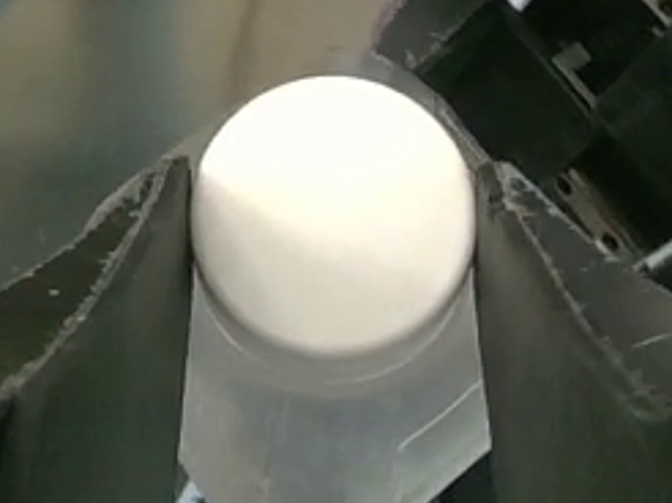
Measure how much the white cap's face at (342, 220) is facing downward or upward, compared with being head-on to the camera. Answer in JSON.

{"direction": "up", "degrees": 16}

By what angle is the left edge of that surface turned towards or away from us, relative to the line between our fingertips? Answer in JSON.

{"direction": "towards", "degrees": 3}

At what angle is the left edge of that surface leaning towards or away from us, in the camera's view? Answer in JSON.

{"direction": "towards", "degrees": 2}

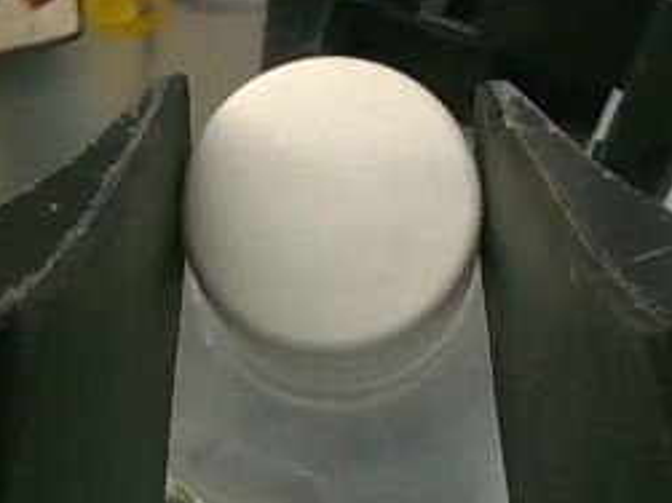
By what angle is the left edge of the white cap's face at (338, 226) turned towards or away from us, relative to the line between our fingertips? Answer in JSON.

{"direction": "towards", "degrees": 5}

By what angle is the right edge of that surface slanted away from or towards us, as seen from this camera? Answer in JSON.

{"direction": "away", "degrees": 4}

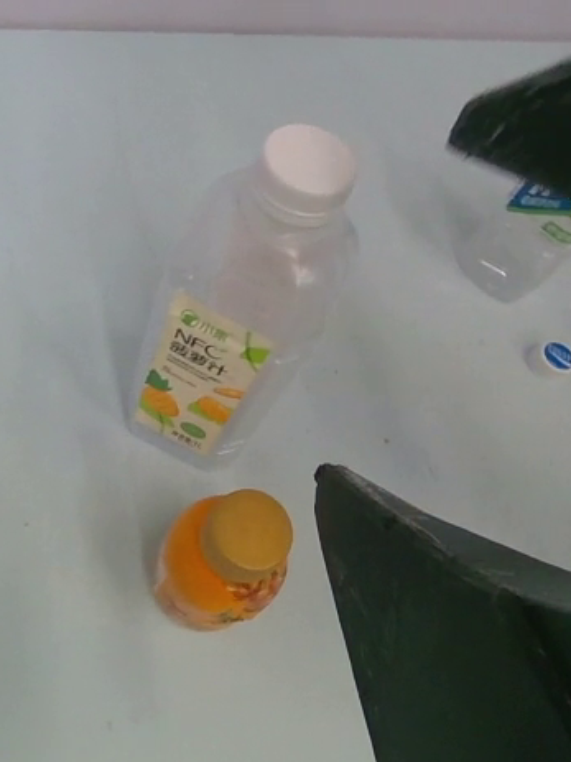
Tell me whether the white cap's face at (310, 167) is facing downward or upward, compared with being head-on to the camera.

Up

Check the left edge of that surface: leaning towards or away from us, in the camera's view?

Towards

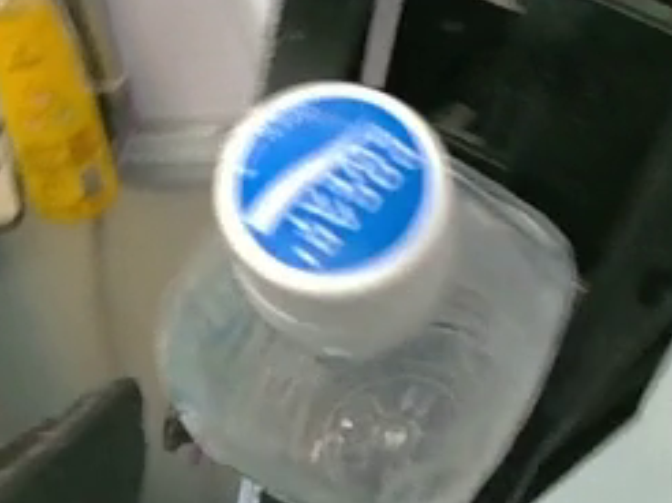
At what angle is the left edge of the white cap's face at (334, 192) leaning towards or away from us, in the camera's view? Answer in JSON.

{"direction": "away", "degrees": 1}

